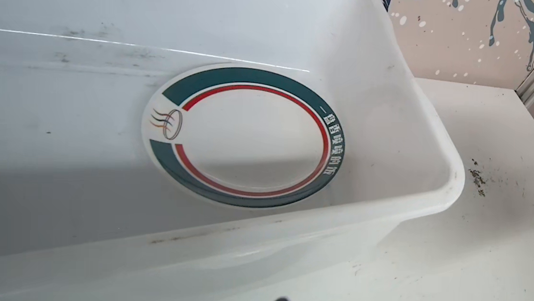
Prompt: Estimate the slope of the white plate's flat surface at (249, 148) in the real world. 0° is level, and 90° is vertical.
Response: 4°

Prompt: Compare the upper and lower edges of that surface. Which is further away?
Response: Upper

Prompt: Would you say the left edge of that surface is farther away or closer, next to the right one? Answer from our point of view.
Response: Closer

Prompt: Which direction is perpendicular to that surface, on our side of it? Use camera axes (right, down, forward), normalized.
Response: (0.13, -0.65, -0.75)

